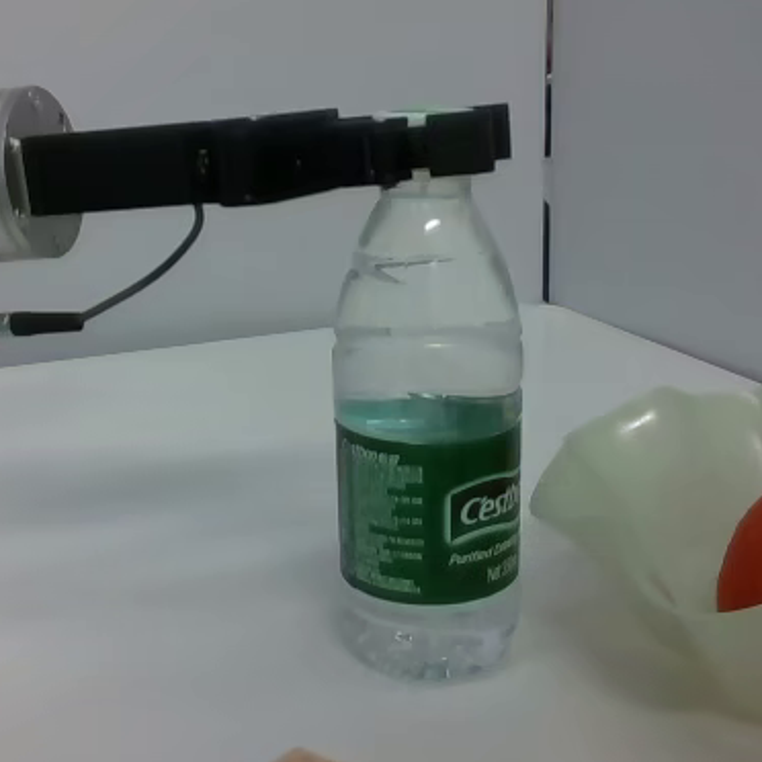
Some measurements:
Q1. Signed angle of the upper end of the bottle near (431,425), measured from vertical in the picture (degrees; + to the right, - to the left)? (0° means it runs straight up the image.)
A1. 0

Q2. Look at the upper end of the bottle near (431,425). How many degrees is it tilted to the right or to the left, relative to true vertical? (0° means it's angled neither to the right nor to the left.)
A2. 0°

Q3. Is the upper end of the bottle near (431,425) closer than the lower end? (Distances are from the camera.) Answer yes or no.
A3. yes

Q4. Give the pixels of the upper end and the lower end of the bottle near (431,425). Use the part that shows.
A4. (430,176) and (433,681)

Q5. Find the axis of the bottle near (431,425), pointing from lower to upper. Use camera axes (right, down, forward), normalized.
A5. (-0.01, -0.98, -0.19)

